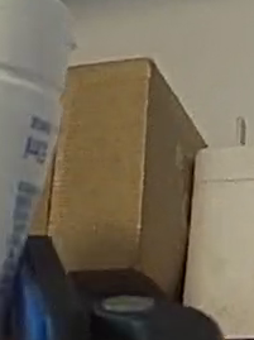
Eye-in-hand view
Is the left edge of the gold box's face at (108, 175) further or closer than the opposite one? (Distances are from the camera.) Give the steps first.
Normal (right, down, forward): [-0.42, -0.35, -0.84]
Result: Further

